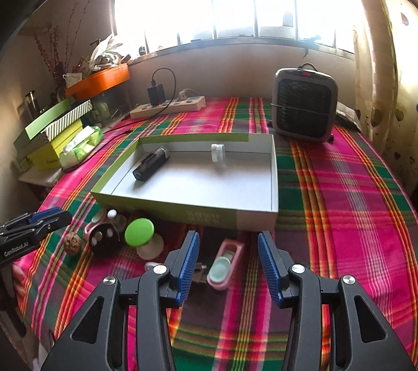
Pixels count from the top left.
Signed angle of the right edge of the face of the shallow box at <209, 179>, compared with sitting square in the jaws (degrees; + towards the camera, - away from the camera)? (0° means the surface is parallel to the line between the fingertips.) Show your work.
Normal (right, down, forward): [-0.15, -0.71, -0.69]
Line between the fingertips: [1.00, 0.00, -0.10]
Result: 5
